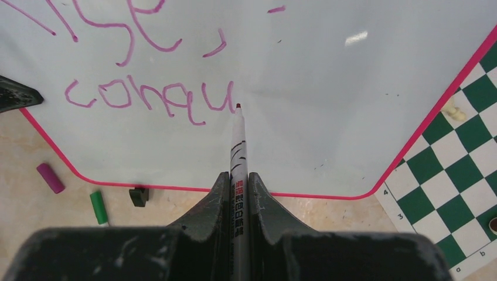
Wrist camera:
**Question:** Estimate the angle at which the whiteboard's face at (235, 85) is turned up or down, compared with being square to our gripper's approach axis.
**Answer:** Up by 1 deg.

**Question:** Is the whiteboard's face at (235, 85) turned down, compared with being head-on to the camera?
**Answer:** Yes.

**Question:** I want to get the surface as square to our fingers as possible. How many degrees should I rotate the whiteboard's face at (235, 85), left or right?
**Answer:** Turn it right by 3 deg.

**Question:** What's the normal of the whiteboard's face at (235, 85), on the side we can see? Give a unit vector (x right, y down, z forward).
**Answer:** (-0.05, 0.74, -0.67)

